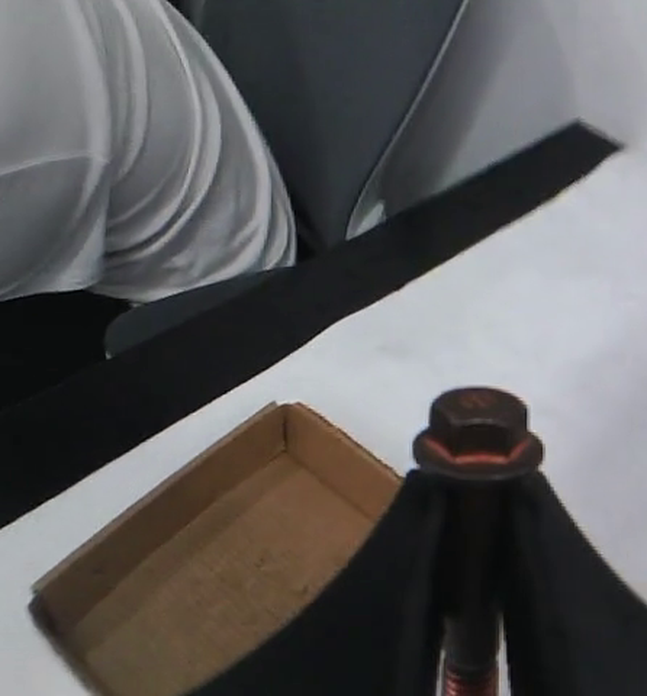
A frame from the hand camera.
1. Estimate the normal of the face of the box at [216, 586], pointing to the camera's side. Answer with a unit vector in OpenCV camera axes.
[0.12, -0.69, -0.71]
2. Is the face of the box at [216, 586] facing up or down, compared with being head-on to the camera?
Up.
